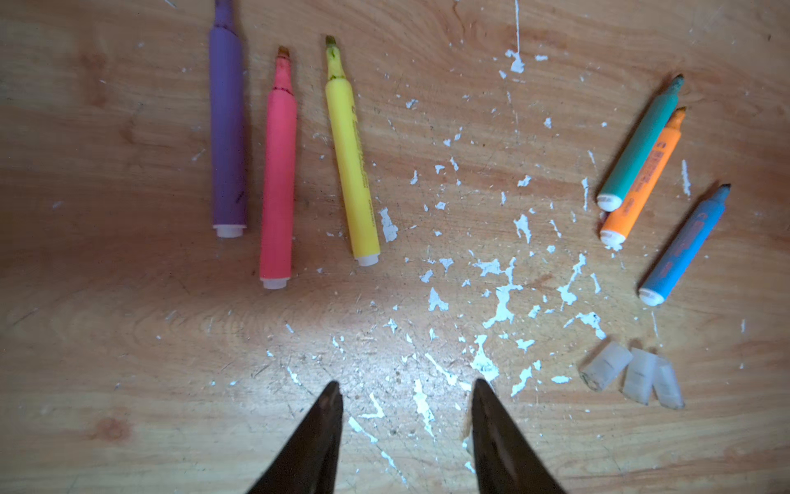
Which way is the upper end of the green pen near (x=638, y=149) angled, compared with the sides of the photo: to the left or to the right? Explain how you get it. Ends: upper (x=681, y=74); lower (x=602, y=210)
Result: Right.
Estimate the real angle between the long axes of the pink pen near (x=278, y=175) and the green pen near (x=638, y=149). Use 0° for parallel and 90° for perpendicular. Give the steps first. Ends: upper (x=283, y=47); lower (x=274, y=289)
Axis, lower to upper (right, down, forward): x=0.04, y=-1.00, z=-0.04
Other ends: upper (x=681, y=74); lower (x=602, y=210)
Other axis, lower to upper: x=0.59, y=-0.80, z=0.09
Result: 35°.
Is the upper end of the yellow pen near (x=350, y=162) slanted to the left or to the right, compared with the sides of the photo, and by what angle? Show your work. Ends: upper (x=328, y=35); lower (x=369, y=265)
Result: 10° left.
